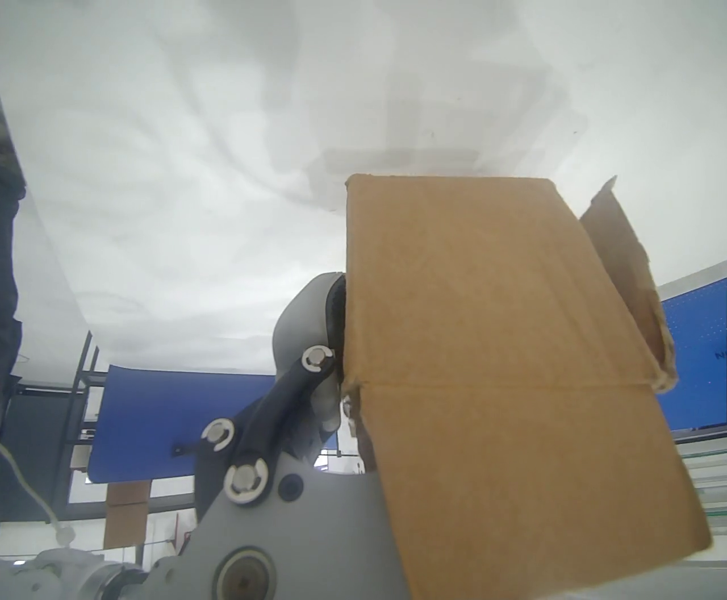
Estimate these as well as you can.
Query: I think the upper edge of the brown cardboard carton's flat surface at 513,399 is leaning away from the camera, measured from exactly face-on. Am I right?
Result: Yes
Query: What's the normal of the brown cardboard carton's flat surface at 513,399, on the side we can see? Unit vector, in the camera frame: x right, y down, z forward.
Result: x=0.05, y=-0.52, z=-0.85
